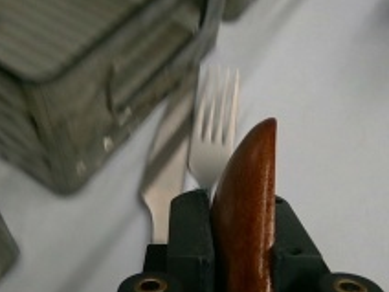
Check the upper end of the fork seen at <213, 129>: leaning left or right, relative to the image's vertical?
right
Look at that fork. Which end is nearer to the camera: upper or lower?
the lower end
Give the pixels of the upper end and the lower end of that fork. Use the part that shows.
<226, 68> and <200, 188>
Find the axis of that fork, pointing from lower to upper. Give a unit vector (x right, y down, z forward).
[0.19, -0.76, 0.62]
